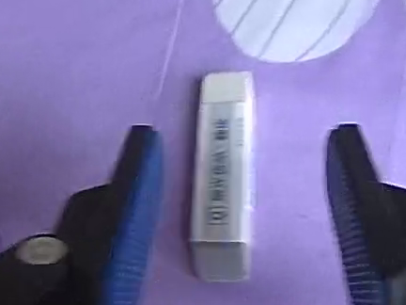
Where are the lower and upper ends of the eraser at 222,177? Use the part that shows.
219,283 and 226,71
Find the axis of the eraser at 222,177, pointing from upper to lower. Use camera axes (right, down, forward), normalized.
x=-0.05, y=0.96, z=-0.29
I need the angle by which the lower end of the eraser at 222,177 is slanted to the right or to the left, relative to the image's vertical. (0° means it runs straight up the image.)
To the left by 2 degrees.
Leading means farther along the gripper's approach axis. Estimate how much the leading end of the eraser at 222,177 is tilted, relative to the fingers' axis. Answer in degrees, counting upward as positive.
42
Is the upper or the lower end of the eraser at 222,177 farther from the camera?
The upper end.
